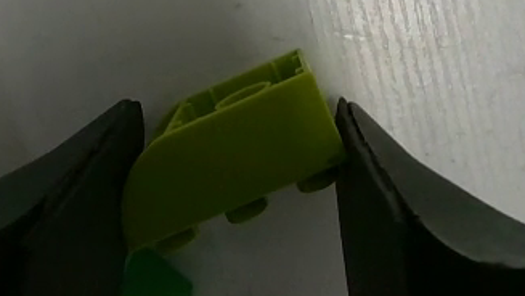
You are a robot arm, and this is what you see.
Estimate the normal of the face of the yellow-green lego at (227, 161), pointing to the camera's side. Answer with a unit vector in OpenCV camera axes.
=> x=-0.07, y=0.14, z=-0.99
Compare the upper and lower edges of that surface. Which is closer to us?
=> The upper edge.
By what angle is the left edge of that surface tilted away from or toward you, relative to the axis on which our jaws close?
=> Away from me by 3 deg.
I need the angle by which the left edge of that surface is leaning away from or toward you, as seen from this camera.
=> Away from me by 7 deg.
